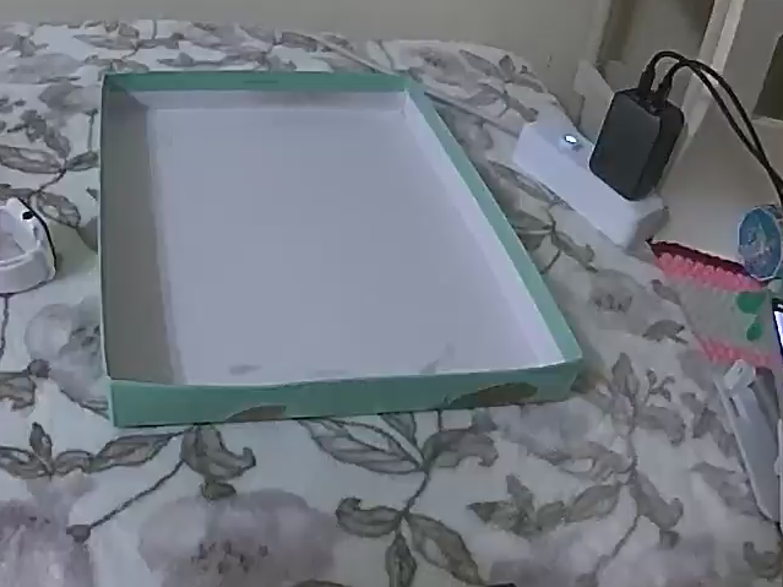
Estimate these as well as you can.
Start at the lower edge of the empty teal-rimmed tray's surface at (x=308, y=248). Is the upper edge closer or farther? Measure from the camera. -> Farther
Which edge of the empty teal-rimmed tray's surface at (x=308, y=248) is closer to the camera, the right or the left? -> Left
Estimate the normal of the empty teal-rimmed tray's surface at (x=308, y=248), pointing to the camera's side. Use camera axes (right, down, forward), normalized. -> x=0.21, y=-0.73, z=-0.65
